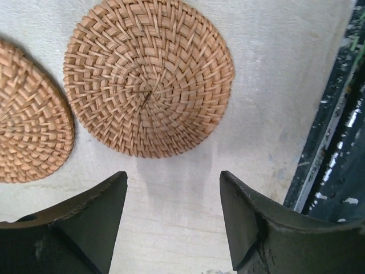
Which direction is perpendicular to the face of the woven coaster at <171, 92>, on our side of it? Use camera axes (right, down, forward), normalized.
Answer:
x=0.02, y=0.53, z=-0.85
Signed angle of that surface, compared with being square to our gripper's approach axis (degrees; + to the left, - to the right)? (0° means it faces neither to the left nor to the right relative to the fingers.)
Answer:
-1
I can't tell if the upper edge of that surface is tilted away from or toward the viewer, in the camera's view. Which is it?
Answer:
toward the viewer
